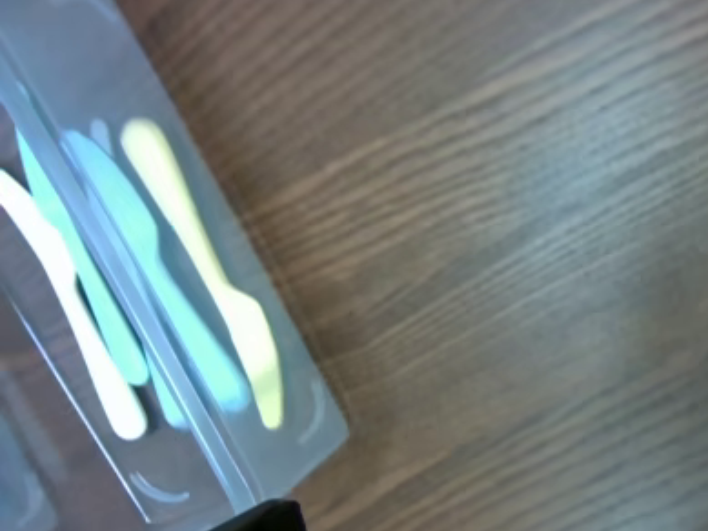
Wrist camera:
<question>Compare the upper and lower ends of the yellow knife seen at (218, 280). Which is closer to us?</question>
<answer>lower</answer>
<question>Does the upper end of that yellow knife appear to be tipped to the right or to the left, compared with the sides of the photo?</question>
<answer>left</answer>
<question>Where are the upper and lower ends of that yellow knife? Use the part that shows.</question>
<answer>(130, 120) and (295, 419)</answer>
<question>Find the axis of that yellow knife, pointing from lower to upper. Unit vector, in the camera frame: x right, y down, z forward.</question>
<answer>(-0.43, -0.90, 0.10)</answer>
